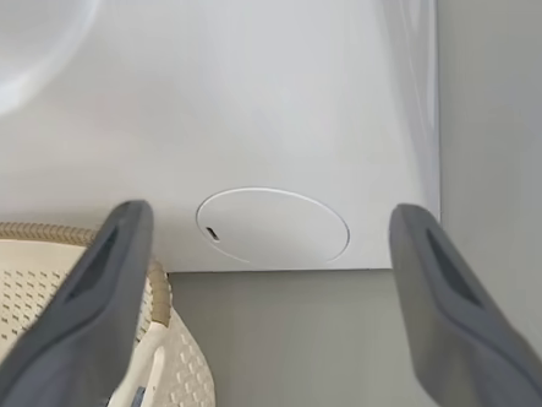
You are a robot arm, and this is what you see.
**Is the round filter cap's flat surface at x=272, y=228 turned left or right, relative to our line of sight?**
left

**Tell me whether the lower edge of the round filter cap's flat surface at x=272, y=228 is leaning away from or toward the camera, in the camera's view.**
away

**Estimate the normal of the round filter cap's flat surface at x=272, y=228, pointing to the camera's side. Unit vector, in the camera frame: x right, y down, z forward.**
x=-0.15, y=0.84, z=-0.52

